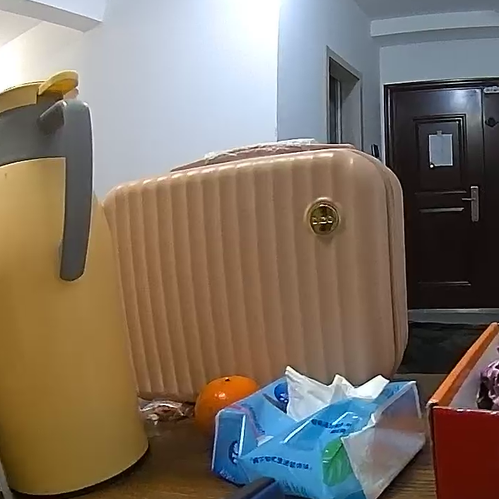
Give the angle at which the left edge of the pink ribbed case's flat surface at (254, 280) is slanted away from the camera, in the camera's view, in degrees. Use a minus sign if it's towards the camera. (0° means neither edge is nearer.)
25

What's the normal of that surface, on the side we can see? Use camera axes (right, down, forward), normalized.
(-0.43, 0.08, -0.90)

